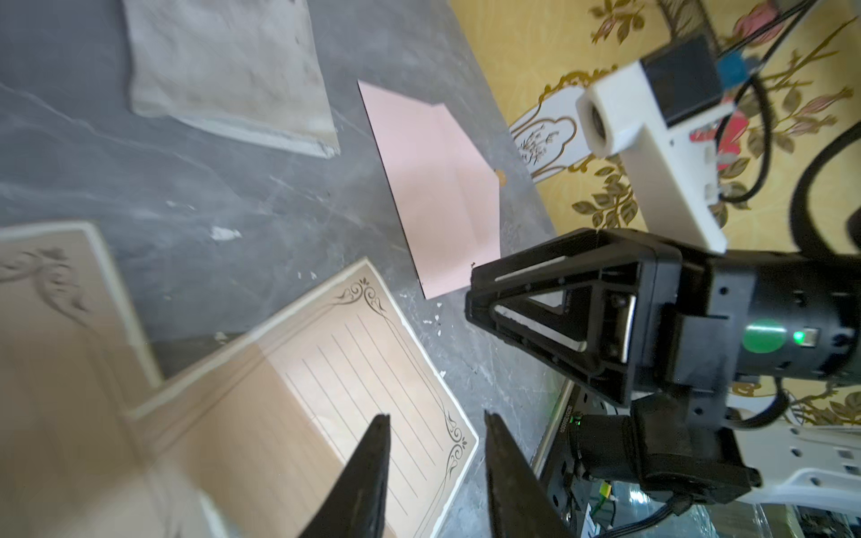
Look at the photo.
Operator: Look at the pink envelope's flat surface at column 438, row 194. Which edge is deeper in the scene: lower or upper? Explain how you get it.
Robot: Normal (right, down, forward): [0.66, -0.30, -0.69]
Result: upper
